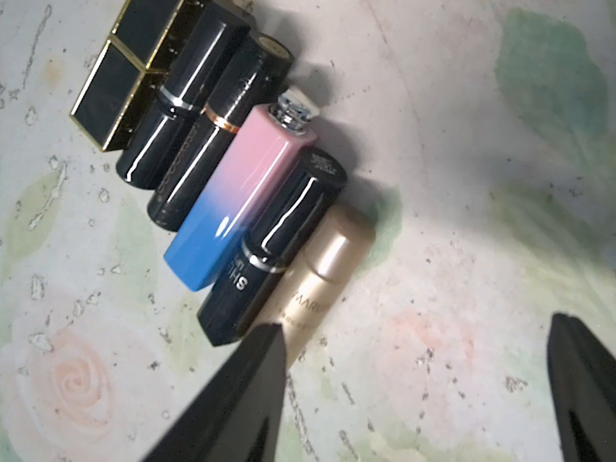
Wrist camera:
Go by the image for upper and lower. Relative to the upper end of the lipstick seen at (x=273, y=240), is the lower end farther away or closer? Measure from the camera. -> farther away
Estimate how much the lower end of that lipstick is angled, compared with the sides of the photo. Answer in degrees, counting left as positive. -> 34
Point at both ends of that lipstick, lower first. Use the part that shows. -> (x=206, y=339) and (x=329, y=156)
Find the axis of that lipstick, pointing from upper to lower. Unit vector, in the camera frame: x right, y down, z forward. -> [-0.52, 0.70, 0.49]
